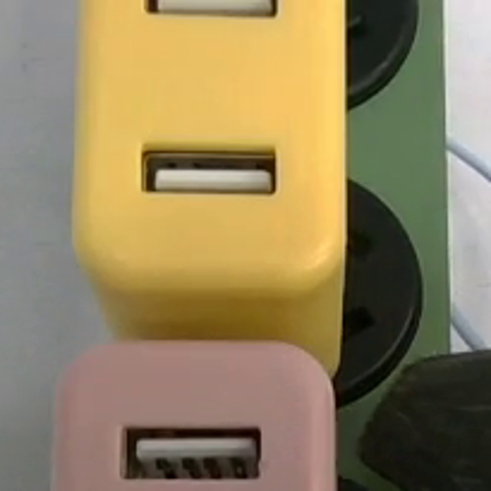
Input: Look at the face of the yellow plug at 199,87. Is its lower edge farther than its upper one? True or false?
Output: false
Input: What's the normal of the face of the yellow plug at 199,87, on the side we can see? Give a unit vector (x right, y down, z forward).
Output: (0.03, -0.43, -0.90)
